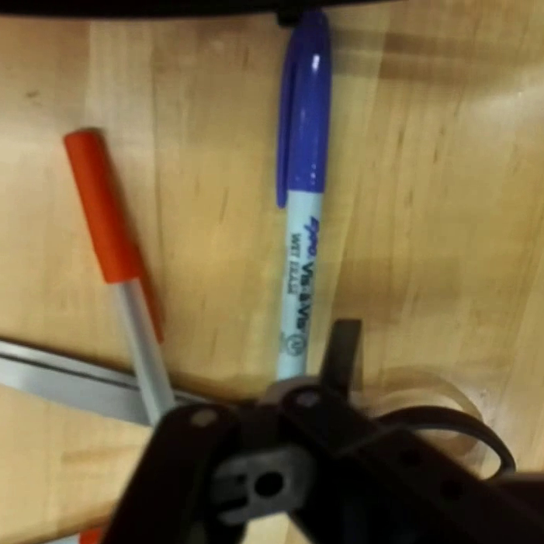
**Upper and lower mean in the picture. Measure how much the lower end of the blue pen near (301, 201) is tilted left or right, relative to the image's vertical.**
Left by 3 deg.

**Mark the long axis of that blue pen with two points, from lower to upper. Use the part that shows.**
(292, 379) and (310, 9)

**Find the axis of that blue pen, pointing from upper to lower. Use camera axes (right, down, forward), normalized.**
(-0.04, 0.98, 0.18)

